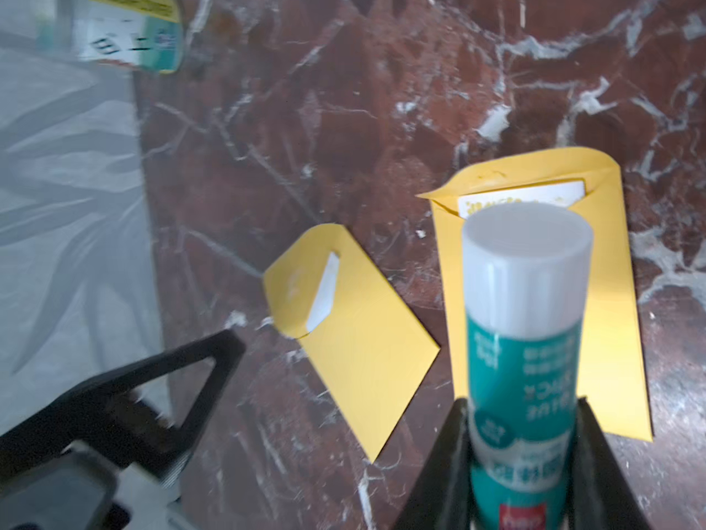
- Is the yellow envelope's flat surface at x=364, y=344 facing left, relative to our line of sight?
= yes
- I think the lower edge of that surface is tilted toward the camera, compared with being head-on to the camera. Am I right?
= no
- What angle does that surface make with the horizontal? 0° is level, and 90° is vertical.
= 0°
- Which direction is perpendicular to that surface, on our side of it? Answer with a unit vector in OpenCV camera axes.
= (-0.81, 0.17, -0.56)
